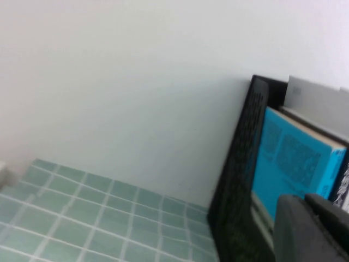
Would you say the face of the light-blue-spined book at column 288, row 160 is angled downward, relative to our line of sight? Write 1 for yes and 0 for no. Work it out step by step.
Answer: Normal (right, down, forward): (-0.98, -0.16, -0.15)
Result: 0
